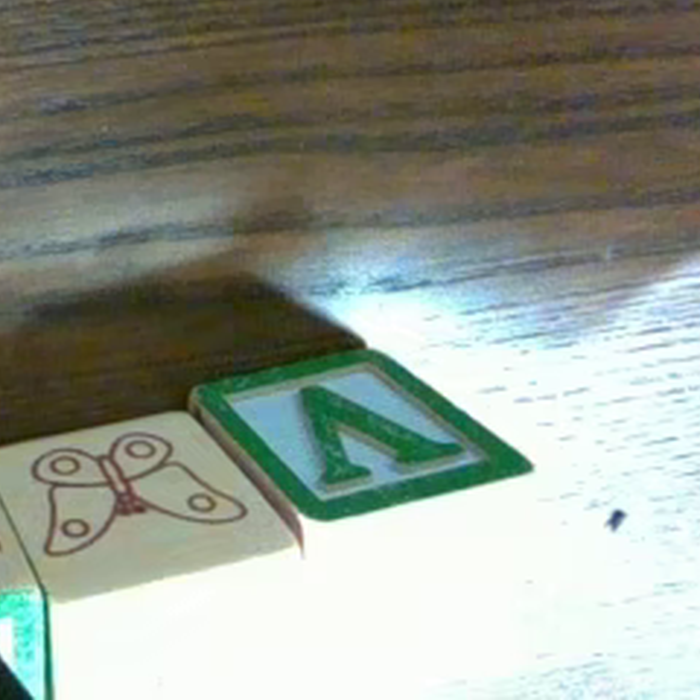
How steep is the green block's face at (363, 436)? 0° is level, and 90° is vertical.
83°
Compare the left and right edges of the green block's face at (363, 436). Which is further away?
right
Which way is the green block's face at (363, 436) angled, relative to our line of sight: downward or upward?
up
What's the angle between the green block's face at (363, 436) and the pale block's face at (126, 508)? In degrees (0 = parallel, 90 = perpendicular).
2°
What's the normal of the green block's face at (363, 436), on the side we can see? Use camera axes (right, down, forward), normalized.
[0.15, -0.80, -0.58]
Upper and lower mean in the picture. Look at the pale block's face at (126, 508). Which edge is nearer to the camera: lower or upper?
lower
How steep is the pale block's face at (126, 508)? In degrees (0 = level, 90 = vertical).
85°
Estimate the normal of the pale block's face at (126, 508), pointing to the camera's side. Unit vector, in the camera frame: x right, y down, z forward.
[0.16, -0.82, -0.55]
